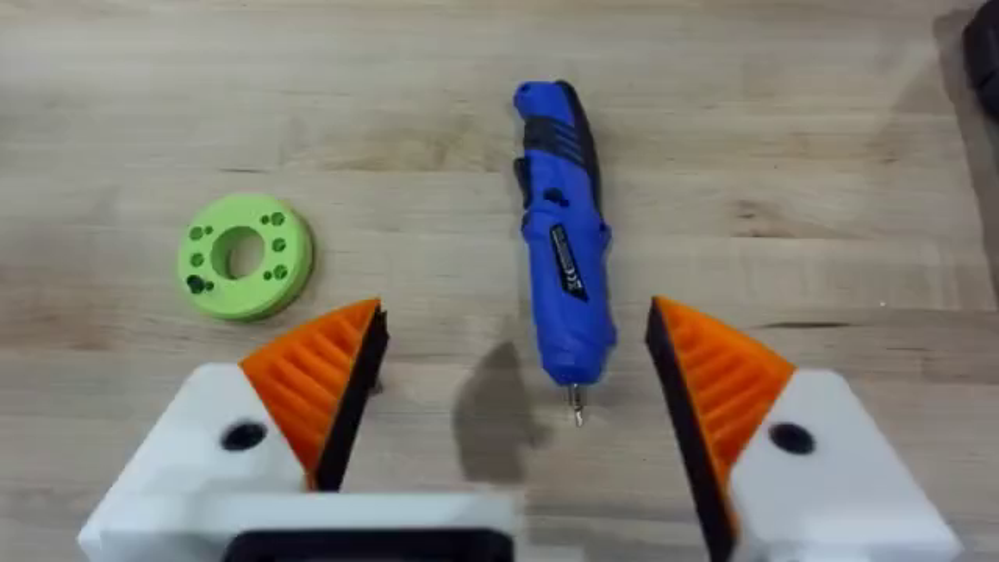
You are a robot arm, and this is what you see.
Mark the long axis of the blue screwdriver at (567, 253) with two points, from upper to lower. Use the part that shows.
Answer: (554, 78) and (579, 425)
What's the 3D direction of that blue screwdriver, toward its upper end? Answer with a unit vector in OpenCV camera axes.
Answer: (-0.04, -0.97, 0.26)
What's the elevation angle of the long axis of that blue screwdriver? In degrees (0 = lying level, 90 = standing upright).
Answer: 1°
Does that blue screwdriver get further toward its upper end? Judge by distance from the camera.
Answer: yes
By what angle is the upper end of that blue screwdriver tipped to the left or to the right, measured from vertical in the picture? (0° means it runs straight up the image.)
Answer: left by 4°
